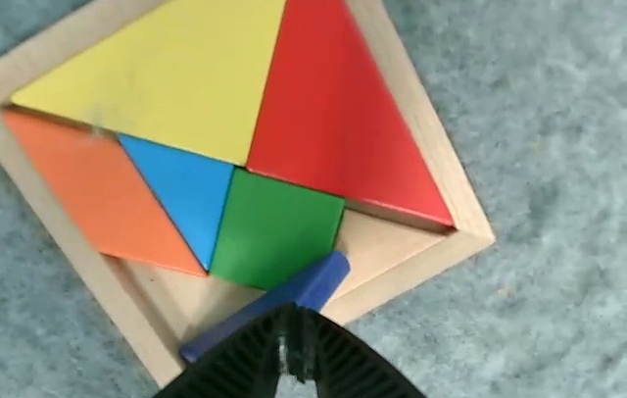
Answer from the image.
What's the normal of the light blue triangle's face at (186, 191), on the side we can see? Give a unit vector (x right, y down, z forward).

x=0.03, y=0.12, z=-0.99

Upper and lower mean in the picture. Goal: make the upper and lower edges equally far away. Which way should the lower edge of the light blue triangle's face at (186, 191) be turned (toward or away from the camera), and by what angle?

Turn it 6° toward the camera

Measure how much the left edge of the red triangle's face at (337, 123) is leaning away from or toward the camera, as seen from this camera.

7° toward

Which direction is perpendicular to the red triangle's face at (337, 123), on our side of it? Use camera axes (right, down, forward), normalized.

x=0.06, y=0.10, z=-0.99

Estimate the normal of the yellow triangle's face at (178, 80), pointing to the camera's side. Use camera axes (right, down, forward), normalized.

x=0.03, y=0.09, z=-1.00

